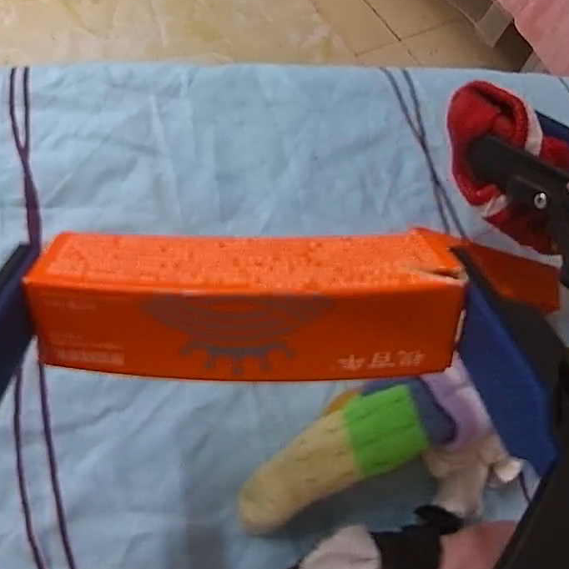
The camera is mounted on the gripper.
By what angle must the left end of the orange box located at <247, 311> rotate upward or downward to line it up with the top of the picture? turn it 1° upward
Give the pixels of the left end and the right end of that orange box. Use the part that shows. <23, 303> and <471, 294>
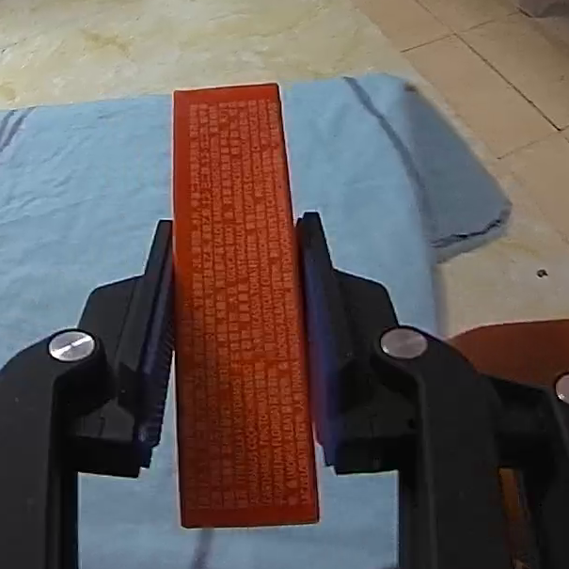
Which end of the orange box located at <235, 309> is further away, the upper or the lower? the upper end
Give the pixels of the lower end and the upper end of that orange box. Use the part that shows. <252, 528> and <219, 86>
